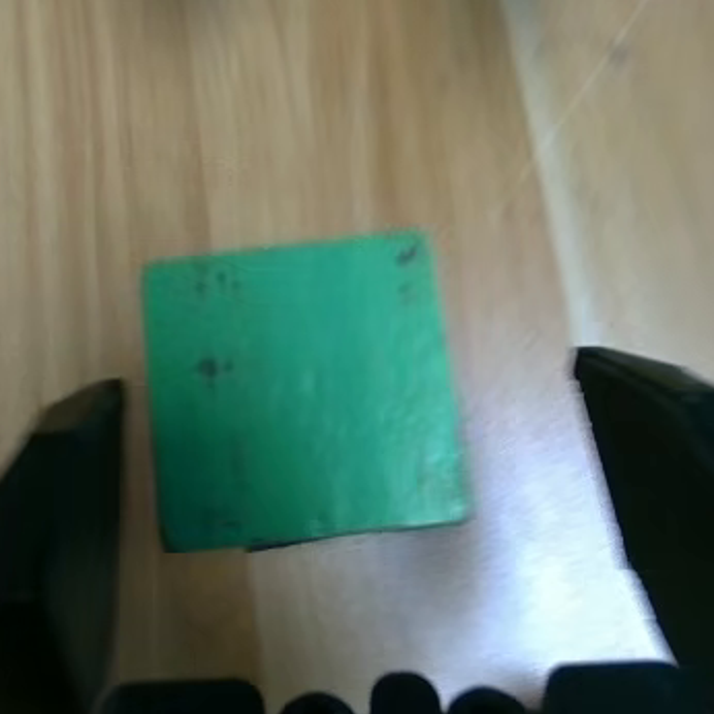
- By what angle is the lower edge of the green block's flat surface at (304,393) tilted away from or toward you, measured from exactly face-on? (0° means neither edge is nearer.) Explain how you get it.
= Normal (right, down, forward): (0.05, -0.17, -0.98)
Result: 7° toward
